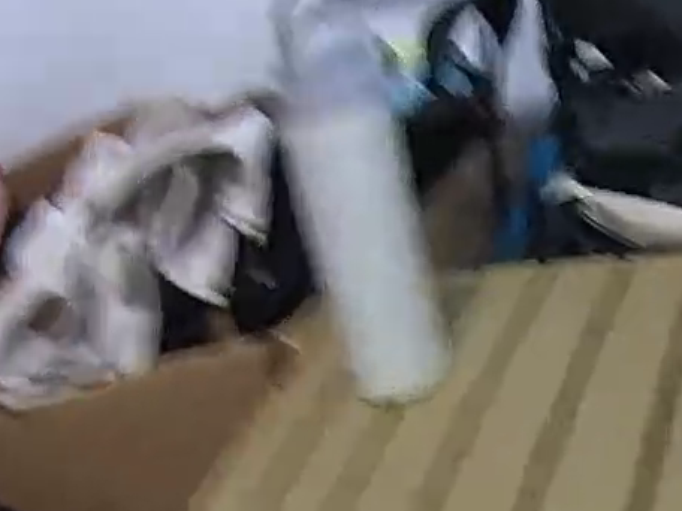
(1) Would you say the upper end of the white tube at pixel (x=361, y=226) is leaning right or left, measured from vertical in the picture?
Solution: Left
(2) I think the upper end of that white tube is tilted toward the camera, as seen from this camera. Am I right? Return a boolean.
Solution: True
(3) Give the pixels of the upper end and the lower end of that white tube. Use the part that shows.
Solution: (x=320, y=52) and (x=414, y=399)
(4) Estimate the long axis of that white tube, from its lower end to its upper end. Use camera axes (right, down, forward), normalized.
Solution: [-0.32, -0.88, -0.35]
